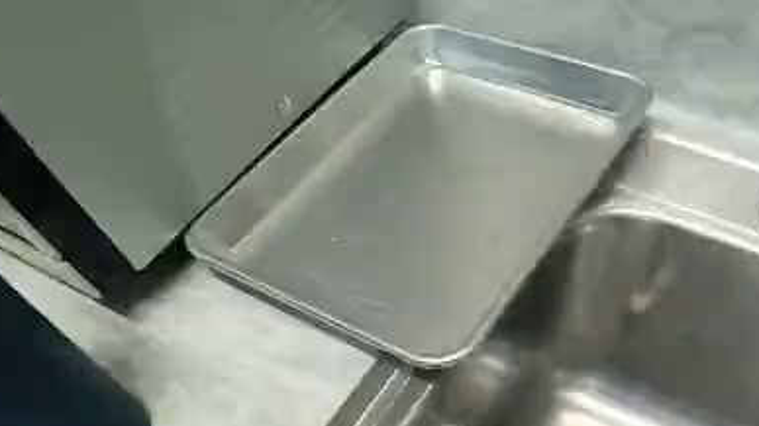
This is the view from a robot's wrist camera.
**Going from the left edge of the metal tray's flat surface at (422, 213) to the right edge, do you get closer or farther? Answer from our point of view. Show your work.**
Normal (right, down, forward): (-0.19, -0.79, -0.59)
Result: closer

